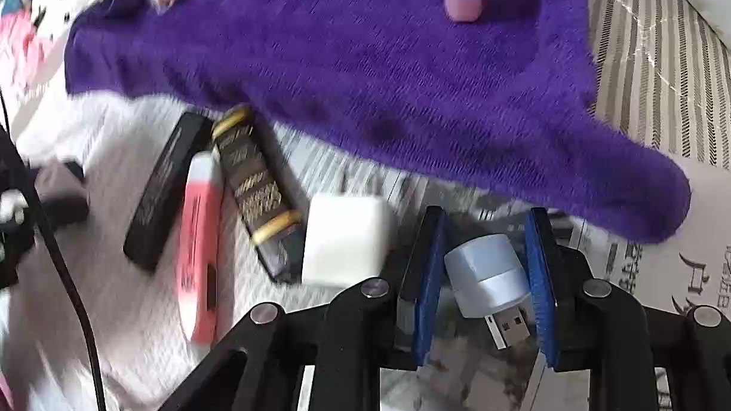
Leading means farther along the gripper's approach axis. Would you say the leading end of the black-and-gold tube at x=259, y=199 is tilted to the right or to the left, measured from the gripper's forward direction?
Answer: Left
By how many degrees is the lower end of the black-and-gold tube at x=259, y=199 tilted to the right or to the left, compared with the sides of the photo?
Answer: 22 degrees right
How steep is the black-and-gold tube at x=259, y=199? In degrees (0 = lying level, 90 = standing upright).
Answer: 0 degrees
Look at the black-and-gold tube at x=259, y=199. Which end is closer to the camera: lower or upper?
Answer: Lower
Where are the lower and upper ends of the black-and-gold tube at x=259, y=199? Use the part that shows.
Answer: x=298, y=283 and x=229, y=110
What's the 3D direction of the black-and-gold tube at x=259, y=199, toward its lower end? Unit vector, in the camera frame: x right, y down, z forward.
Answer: (0.48, 0.79, -0.38)
